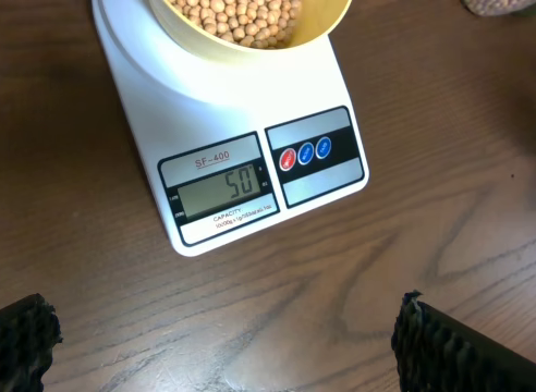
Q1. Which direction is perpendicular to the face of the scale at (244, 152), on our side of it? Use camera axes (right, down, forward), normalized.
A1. x=0.42, y=0.00, z=-0.91

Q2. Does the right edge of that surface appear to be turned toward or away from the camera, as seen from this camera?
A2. away from the camera

